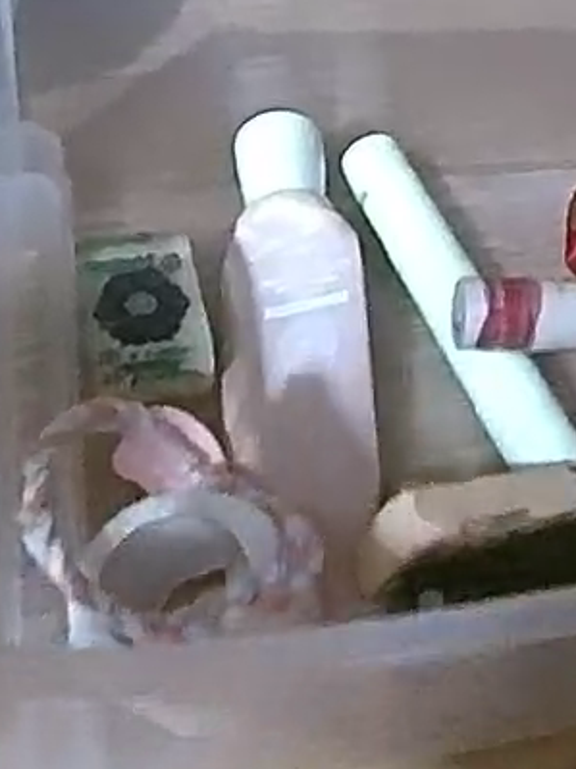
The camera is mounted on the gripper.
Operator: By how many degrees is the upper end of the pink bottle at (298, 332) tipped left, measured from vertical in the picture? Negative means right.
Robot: 6
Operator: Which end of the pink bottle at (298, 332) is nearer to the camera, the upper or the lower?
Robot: Lower
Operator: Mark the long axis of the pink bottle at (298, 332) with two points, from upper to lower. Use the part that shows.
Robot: (274, 110) and (321, 553)
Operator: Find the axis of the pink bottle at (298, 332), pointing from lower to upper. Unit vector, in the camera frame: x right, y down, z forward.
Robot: [-0.08, -0.86, 0.50]
